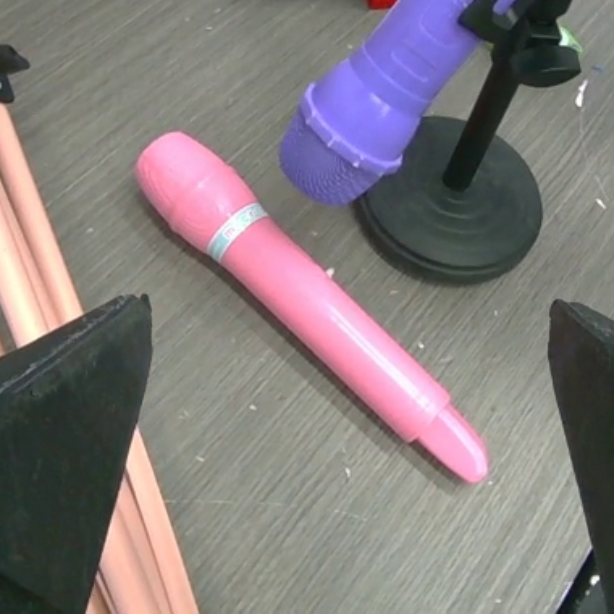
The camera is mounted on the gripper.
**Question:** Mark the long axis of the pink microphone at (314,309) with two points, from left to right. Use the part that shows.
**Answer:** (149,145) and (483,476)

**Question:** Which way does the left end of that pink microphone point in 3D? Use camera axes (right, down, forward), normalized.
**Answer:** x=-0.71, y=-0.70, z=0.12

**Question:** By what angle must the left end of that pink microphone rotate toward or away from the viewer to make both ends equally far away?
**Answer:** Turn it 7° toward the viewer

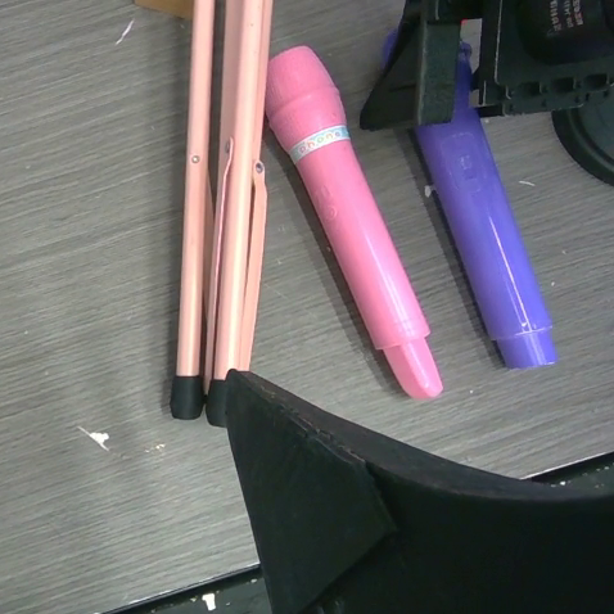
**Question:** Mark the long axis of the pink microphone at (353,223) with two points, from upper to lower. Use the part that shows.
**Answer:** (279,54) and (429,397)

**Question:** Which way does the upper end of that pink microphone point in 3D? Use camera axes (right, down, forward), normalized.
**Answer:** x=-0.36, y=-0.93, z=0.01

